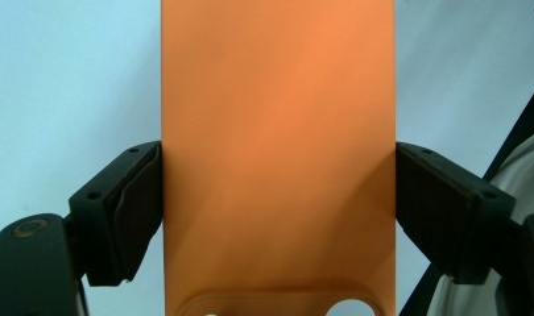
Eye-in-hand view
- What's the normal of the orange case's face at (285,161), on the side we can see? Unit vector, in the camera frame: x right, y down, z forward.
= x=0.07, y=0.02, z=-1.00
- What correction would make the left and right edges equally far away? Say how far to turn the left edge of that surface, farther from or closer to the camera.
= turn it farther from the camera by 8°
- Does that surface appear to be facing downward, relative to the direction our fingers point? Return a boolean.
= false
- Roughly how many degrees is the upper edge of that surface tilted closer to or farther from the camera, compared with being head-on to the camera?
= closer by 2°
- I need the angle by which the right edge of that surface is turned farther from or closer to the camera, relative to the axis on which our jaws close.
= farther by 3°
